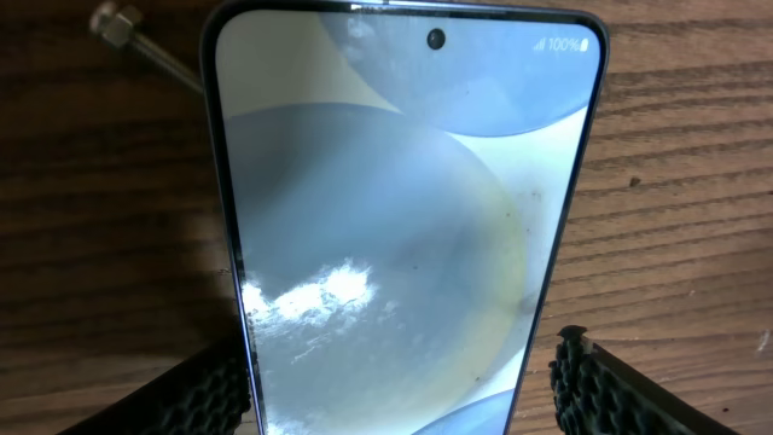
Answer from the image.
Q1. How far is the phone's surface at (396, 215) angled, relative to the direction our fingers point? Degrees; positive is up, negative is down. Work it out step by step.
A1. Normal (right, down, forward): x=0.26, y=0.44, z=-0.86
Fingers: x=0.01, y=-0.44, z=0.90
Result: -1

